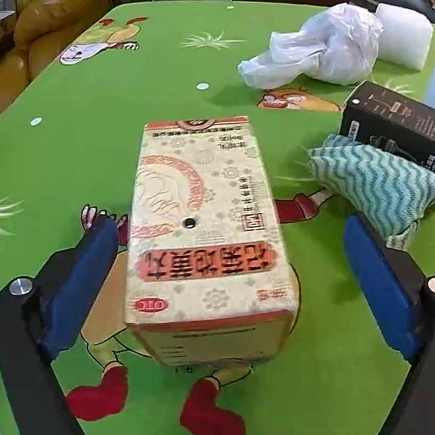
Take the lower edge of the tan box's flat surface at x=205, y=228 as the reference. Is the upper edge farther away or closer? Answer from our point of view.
farther away
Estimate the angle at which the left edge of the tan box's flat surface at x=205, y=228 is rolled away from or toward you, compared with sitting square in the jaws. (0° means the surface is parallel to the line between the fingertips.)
3° away
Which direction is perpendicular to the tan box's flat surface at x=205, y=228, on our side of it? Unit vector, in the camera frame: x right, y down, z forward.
(-0.08, -0.62, -0.78)
